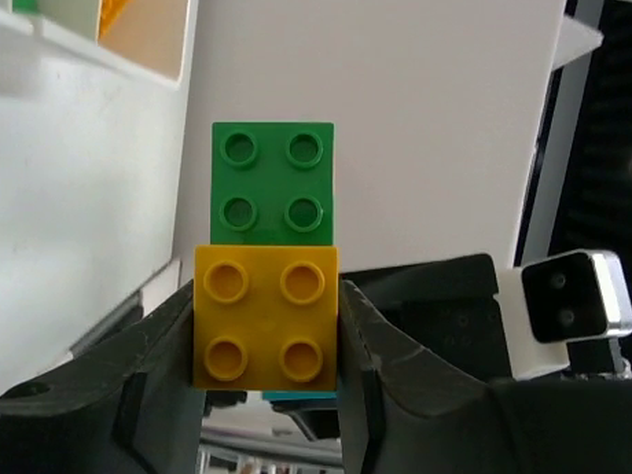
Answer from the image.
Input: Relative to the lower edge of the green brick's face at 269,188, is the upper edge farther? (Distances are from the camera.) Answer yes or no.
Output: Yes
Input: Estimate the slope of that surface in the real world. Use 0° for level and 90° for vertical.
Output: 90°
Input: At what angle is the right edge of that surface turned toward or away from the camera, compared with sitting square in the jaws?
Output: Away by 1°
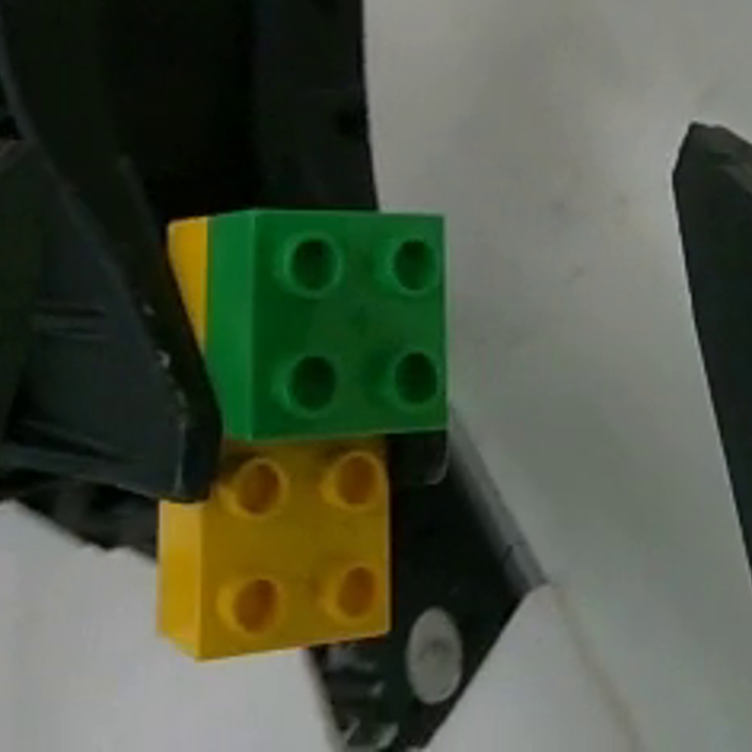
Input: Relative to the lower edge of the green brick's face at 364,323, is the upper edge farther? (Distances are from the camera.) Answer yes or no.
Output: No
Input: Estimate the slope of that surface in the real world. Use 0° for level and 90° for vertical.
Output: 80°
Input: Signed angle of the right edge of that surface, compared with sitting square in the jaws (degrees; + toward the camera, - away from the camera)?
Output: -21
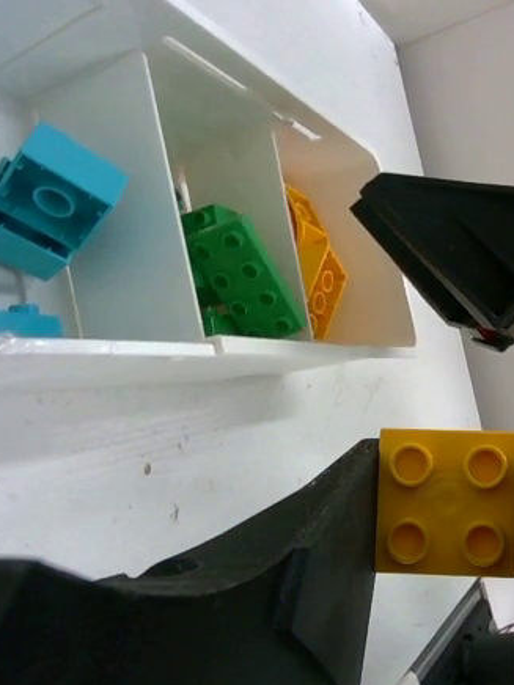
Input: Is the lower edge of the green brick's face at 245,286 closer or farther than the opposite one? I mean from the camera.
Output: Farther
